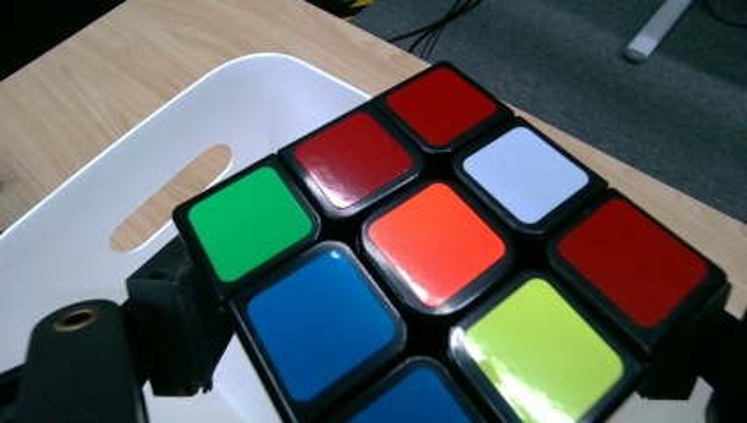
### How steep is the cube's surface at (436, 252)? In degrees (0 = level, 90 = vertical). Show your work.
Normal (right, down, forward): x=0.00, y=-0.49, z=-0.87
Up: x=-0.06, y=-0.44, z=-0.89
Result: 4°

